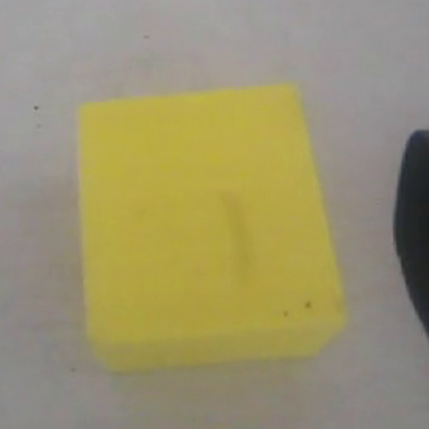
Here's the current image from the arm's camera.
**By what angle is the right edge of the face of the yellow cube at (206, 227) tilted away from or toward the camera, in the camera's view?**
away from the camera by 1°

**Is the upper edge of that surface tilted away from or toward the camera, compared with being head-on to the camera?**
away from the camera

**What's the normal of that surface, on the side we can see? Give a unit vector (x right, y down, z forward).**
(0.03, -0.27, -0.96)

